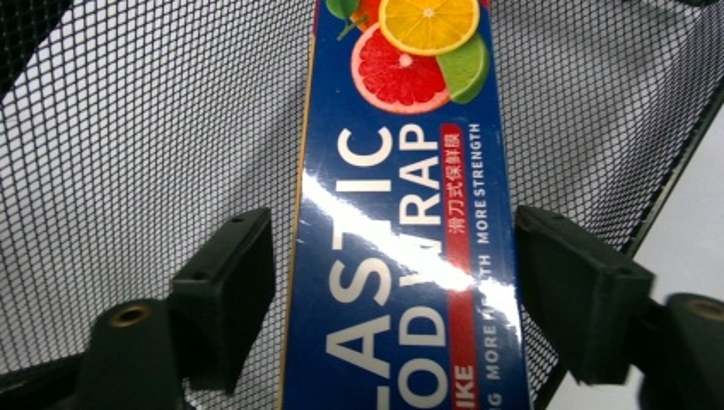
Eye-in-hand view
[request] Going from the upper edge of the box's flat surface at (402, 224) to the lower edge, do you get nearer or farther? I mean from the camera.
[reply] nearer
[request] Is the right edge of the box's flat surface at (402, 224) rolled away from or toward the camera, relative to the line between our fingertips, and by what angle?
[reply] 6° toward
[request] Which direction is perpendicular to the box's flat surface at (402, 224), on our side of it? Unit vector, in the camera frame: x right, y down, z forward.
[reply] (-0.10, -0.36, -0.93)
